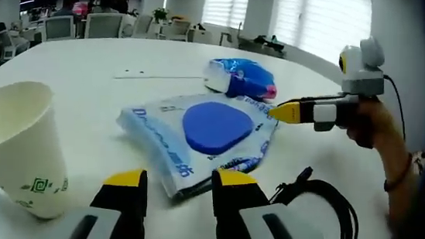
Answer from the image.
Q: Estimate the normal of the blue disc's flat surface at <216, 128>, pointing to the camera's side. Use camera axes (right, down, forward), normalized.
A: (0.30, -0.77, -0.56)
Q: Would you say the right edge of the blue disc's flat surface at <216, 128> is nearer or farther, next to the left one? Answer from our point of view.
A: farther
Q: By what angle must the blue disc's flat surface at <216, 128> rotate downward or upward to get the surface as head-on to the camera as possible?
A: turn it down by 51 deg
